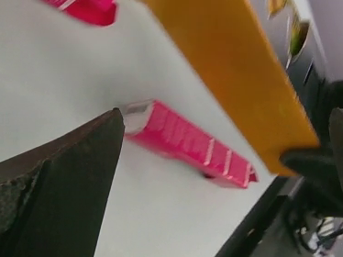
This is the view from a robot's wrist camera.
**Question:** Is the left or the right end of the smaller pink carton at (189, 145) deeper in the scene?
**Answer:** Right.

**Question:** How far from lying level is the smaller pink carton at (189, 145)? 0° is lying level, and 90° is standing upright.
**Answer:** 2 deg.

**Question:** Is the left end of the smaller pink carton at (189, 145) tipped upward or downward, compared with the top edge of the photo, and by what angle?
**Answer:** 30 deg up.

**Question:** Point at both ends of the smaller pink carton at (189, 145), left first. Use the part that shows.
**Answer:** (123, 106) and (256, 183)

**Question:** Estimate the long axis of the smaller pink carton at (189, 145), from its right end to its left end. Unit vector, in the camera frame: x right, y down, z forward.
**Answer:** x=-0.70, y=-0.42, z=-0.57

